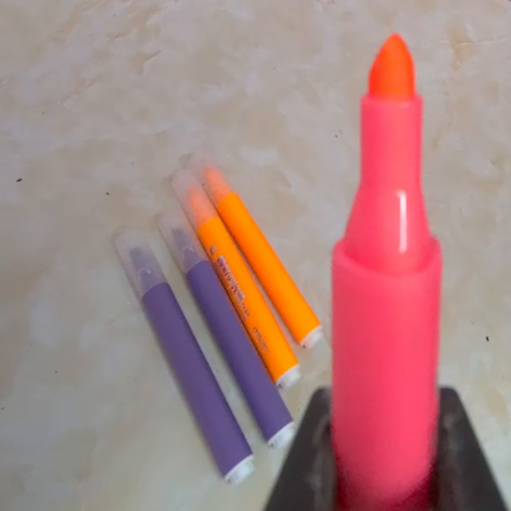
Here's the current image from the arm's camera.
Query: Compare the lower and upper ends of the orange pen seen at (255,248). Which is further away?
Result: upper
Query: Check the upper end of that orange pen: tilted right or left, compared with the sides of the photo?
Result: left
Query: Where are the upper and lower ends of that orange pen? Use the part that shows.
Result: (196,152) and (315,346)
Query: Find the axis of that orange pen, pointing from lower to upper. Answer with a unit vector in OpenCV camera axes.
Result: (-0.53, -0.79, 0.33)
